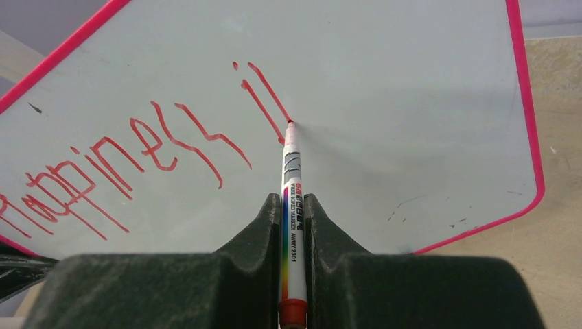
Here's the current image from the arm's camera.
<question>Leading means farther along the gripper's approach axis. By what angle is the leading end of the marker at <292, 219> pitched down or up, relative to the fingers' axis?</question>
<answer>13 deg down</answer>
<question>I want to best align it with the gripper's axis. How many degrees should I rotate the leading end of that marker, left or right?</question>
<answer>turn it 1 deg right</answer>
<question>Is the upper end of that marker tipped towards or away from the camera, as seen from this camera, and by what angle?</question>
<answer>53 deg away</answer>
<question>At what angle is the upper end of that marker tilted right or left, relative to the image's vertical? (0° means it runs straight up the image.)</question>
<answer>1 deg left</answer>
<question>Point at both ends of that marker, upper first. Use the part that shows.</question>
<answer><290, 120> and <294, 328></answer>
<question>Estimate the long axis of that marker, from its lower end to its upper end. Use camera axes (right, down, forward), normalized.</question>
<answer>x=-0.01, y=-0.55, z=0.84</answer>
